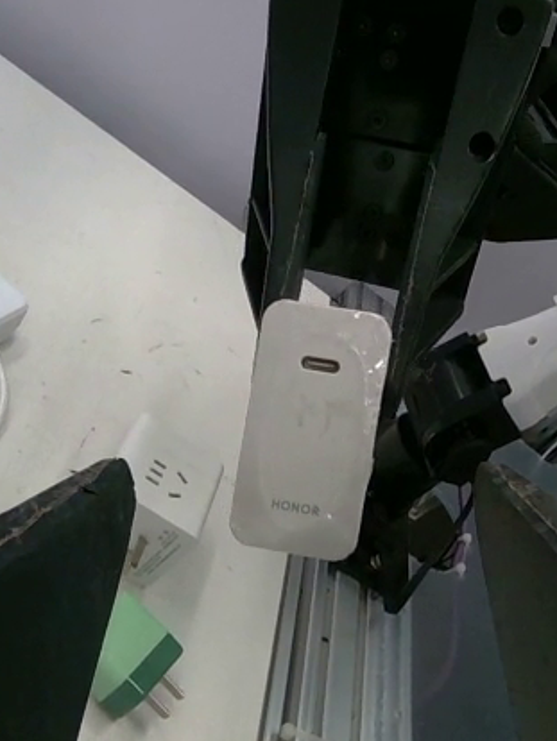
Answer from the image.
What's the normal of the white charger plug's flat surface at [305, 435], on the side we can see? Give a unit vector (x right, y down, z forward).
(-0.16, -0.04, -0.99)
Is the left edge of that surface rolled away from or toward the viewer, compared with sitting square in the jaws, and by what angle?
5° away from the viewer.
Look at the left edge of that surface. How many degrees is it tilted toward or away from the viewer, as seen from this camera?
7° away from the viewer.
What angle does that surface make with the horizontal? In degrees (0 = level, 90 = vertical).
62°.
